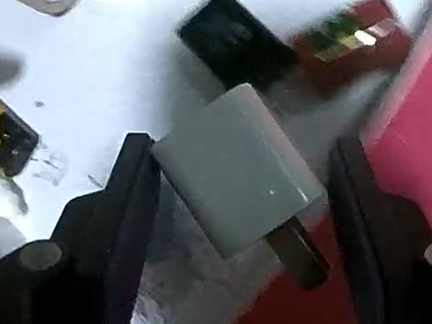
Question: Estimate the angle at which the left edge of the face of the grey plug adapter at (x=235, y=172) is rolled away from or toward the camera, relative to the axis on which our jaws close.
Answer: 12 degrees away

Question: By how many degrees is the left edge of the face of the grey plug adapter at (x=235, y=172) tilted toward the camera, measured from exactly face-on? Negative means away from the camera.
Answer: -12

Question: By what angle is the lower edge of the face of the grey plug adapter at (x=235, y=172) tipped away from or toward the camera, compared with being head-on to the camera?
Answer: 1 degree toward

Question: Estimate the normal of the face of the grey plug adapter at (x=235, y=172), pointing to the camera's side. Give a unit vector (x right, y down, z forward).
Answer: x=-0.25, y=-0.04, z=-0.97

